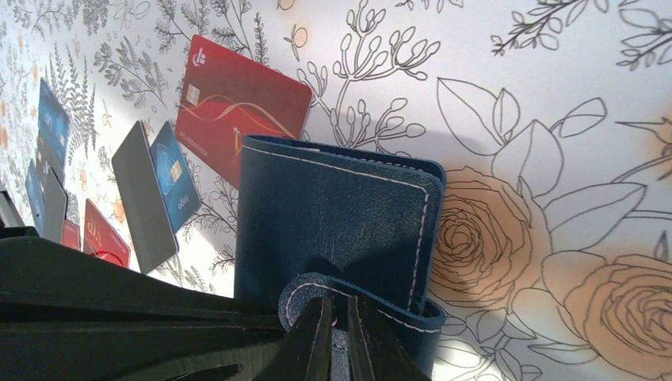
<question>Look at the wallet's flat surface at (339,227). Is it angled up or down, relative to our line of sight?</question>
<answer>Down</answer>
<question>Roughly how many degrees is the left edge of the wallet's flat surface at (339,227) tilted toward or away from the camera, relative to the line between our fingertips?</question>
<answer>33° away from the camera</answer>
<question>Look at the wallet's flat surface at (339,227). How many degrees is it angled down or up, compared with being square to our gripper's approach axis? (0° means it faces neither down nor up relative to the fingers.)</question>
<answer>20° up</answer>
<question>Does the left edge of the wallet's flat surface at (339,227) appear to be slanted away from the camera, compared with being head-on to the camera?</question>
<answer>Yes</answer>
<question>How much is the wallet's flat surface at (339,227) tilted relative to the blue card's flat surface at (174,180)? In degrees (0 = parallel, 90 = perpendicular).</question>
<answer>2°</answer>
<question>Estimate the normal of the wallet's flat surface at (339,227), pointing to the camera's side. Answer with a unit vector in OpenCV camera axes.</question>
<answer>[-0.58, 0.07, -0.81]</answer>
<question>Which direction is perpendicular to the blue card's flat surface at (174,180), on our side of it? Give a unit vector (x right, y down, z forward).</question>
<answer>[-0.61, 0.08, -0.79]</answer>
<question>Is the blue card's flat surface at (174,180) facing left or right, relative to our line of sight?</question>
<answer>Left</answer>
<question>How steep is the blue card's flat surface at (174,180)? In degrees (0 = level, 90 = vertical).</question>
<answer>0°</answer>
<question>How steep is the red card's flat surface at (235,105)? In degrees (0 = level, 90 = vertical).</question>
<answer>0°</answer>
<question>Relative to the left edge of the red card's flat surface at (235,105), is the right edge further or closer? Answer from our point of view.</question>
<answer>Closer</answer>
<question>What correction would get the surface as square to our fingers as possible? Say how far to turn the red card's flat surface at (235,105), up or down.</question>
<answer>Turn it 20° down</answer>
